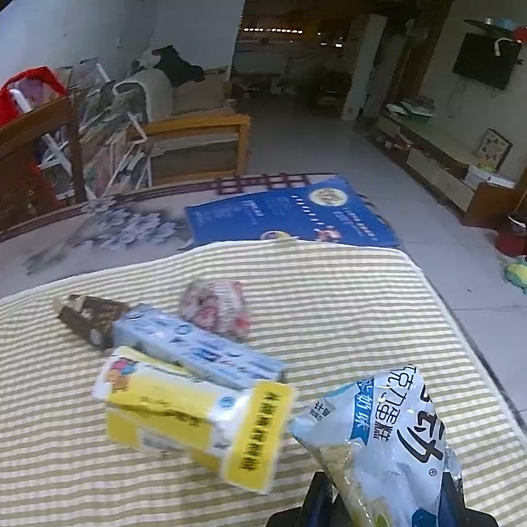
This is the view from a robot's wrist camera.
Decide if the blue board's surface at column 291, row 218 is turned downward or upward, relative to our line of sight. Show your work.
Normal (right, down, forward): x=0.02, y=-0.81, z=-0.59
Result: upward
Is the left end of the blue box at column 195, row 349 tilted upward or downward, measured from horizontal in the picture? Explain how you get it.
Ends: left column 111, row 314; right column 281, row 384
Result: upward
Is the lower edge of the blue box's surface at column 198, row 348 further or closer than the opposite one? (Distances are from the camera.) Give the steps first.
Normal (right, down, forward): x=0.12, y=-0.90, z=-0.42
Result: closer
